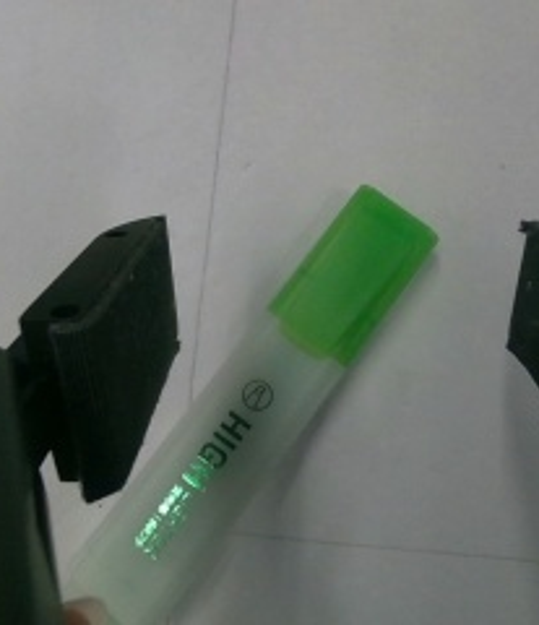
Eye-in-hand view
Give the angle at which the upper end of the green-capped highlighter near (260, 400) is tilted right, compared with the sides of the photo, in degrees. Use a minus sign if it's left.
37
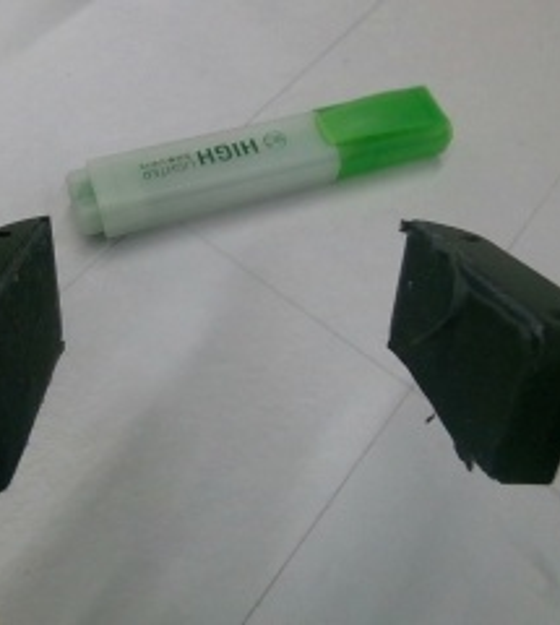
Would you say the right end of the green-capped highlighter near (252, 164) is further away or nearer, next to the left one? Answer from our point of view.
further away
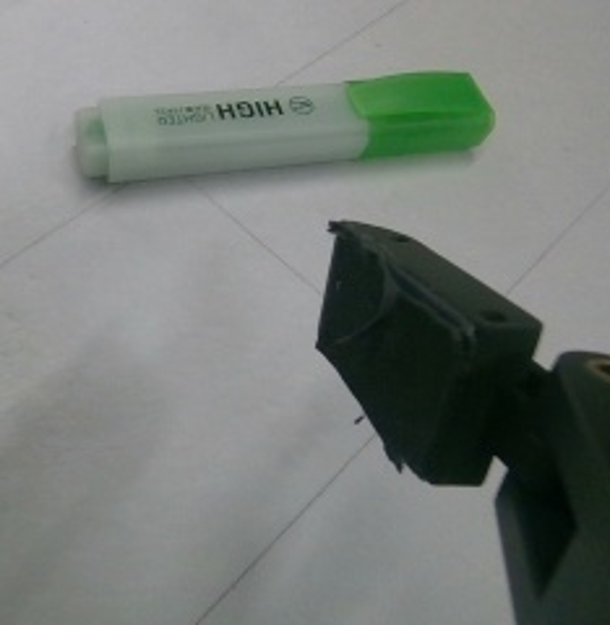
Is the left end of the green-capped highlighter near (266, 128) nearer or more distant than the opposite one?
nearer
